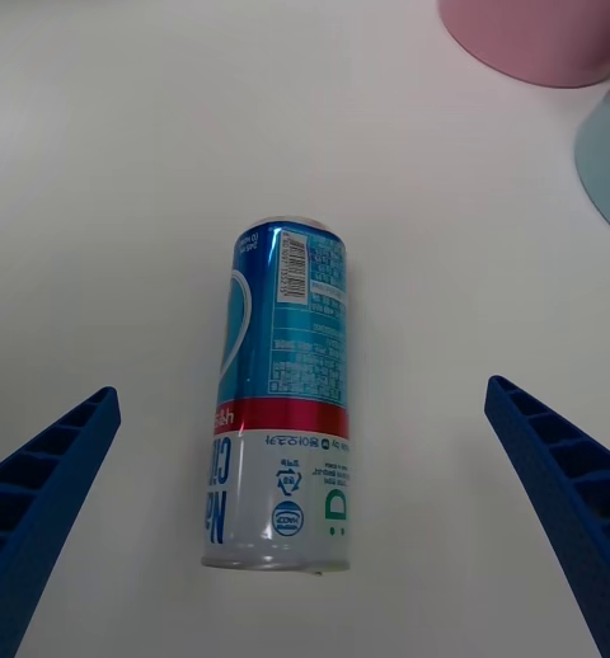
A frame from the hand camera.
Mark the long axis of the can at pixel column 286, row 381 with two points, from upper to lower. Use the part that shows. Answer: column 293, row 217 and column 278, row 571
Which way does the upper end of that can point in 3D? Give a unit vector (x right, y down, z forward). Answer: (0.02, -0.93, 0.36)
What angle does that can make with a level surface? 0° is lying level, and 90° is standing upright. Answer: 1 degree
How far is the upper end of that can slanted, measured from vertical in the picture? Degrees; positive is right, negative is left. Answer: 2
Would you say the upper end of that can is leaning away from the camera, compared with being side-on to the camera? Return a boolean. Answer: True
